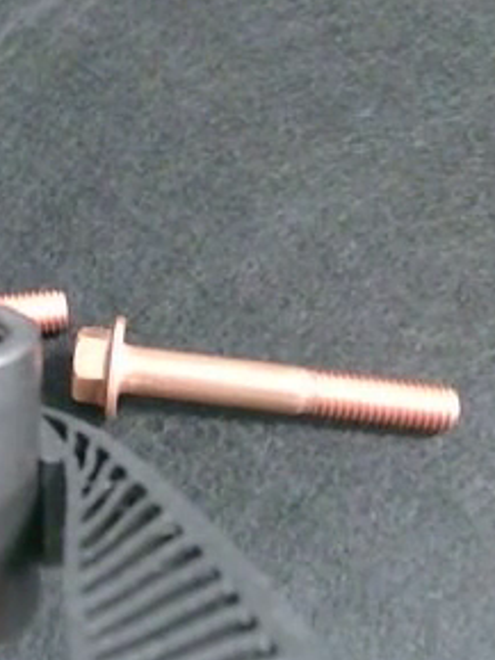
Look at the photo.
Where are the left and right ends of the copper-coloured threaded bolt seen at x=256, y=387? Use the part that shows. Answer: x=73, y=364 and x=459, y=412
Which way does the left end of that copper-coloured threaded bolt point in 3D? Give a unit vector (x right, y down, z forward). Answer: (-0.98, -0.11, -0.18)
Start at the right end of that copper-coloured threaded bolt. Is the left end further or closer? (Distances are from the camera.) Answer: closer
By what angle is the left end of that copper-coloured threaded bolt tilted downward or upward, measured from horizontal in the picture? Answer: 7 degrees up
